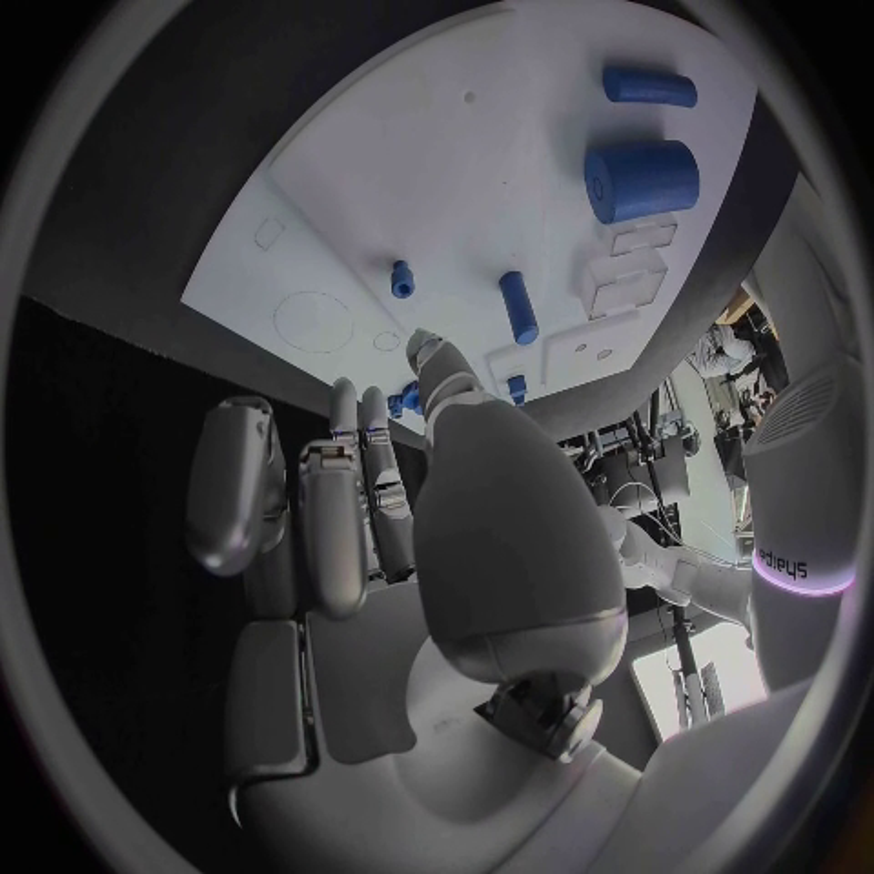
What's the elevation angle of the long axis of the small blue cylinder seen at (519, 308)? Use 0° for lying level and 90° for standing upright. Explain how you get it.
Ends: upper (507, 272); lower (529, 343)
Axis, lower to upper (right, down, forward): [-0.15, -0.96, 0.25]
Up: [0.15, 0.95, -0.28]
Result: 88 degrees
